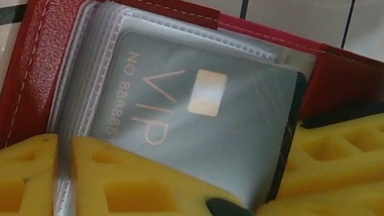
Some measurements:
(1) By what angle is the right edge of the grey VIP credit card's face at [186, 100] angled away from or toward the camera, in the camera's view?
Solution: 37 degrees away from the camera
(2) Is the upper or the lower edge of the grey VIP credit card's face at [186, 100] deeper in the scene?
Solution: The lower edge
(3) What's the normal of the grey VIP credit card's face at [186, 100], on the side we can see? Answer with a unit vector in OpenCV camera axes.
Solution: (0.59, 0.30, -0.75)
